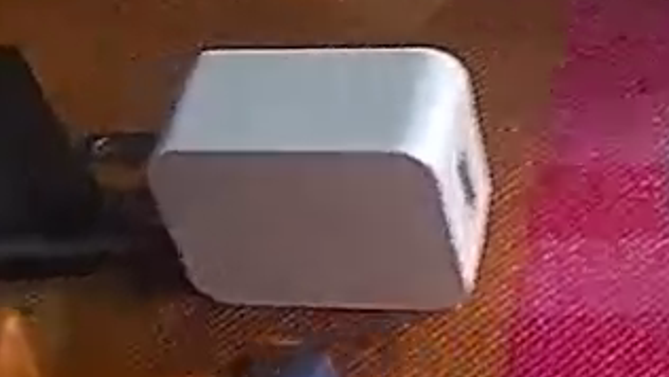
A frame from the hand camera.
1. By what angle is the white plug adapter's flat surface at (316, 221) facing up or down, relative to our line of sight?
46 degrees down.
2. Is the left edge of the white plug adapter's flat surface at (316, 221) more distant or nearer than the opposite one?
More distant.
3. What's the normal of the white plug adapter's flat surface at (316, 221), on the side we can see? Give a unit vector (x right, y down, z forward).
(-0.20, 0.69, -0.69)
